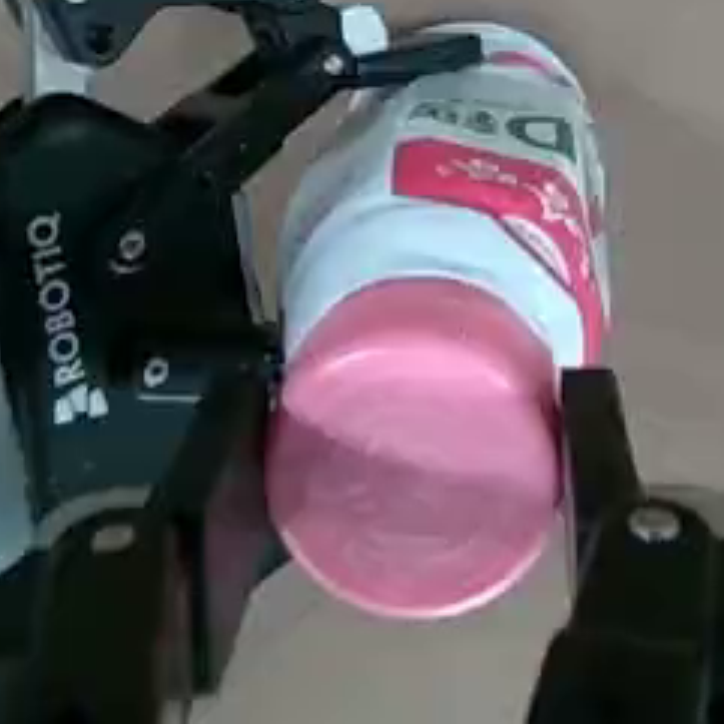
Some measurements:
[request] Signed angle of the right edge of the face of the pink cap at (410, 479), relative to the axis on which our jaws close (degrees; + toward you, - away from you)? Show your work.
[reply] Normal (right, down, forward): [-0.08, 0.27, -0.96]
Line between the fingertips: [0.99, 0.01, -0.11]
Result: -2
